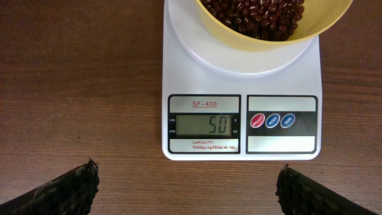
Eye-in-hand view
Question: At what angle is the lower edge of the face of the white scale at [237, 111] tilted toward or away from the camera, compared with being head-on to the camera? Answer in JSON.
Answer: {"direction": "away", "degrees": 1}

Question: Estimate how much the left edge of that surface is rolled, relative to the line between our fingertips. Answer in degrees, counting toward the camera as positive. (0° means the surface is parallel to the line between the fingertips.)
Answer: 1

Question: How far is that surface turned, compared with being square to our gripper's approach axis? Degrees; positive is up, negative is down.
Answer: 26

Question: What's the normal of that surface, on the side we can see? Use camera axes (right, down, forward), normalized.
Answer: x=0.02, y=0.00, z=-1.00

